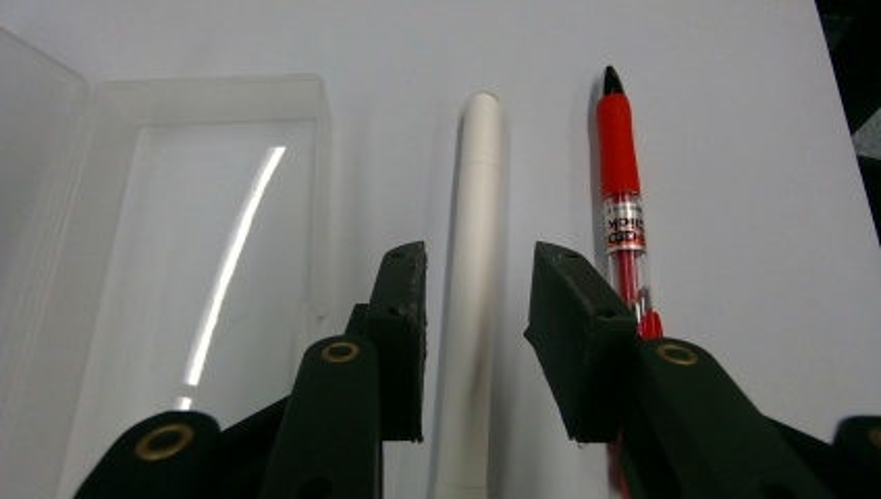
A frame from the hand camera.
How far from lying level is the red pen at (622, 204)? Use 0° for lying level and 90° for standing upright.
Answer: 0°.
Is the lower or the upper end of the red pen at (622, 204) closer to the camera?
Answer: The lower end.
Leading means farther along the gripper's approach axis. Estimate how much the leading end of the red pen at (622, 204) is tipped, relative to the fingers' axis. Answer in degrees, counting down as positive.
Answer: -51
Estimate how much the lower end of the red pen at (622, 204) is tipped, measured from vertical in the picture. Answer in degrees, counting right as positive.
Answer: 7
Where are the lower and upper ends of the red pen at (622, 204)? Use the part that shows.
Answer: (637, 338) and (606, 67)
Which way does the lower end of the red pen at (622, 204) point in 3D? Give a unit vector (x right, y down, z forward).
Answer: [-0.05, 0.93, -0.36]
